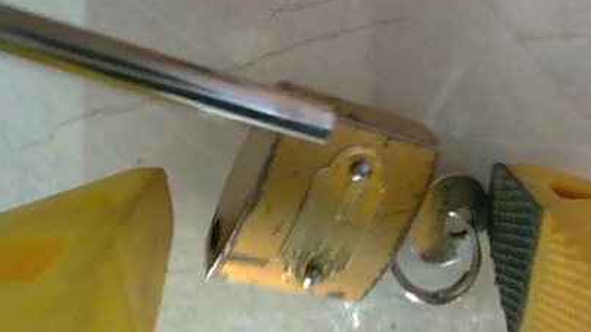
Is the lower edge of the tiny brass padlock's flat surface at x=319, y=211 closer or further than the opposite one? further
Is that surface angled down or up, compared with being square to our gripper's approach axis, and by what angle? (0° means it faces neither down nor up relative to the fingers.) 13° up
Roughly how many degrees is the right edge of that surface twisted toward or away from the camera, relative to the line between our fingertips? 6° away from the camera
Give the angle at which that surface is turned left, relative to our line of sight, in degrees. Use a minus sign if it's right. -7
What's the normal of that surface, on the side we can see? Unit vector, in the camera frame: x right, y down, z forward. x=0.06, y=0.51, z=-0.86
